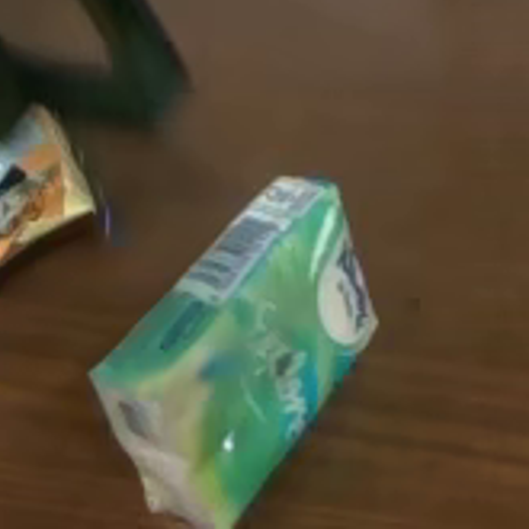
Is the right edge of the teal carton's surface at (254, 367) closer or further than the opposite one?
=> further
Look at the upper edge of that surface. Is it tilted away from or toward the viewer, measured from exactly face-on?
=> toward
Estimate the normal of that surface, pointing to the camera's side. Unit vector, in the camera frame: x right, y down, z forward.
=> (0.76, 0.26, -0.60)
